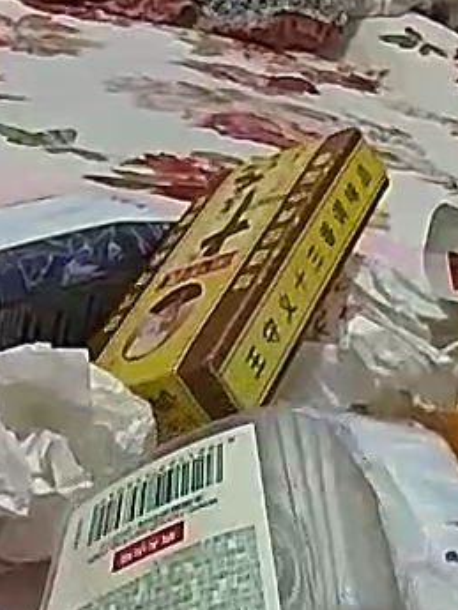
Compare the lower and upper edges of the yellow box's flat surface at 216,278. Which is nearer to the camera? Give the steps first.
Normal (right, down, forward): x=-0.43, y=-0.77, z=-0.47
Result: the lower edge
